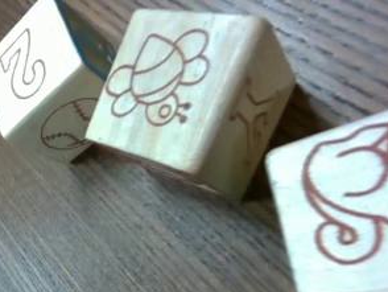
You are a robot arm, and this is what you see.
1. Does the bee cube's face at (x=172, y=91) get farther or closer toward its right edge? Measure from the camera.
Closer
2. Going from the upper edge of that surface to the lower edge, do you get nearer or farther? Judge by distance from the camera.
Nearer
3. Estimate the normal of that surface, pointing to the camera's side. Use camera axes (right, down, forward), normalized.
(-0.38, -0.28, -0.88)
